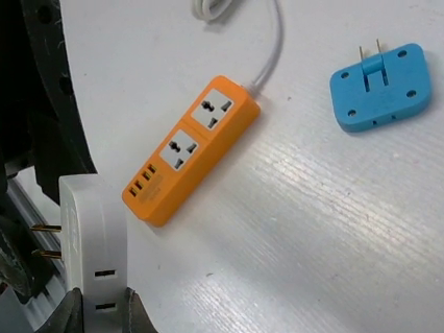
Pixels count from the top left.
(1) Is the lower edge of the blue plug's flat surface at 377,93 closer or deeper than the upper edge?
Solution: closer
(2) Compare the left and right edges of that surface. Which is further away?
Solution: left
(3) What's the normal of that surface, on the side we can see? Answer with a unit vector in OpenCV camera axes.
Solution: (-0.43, -0.36, -0.83)
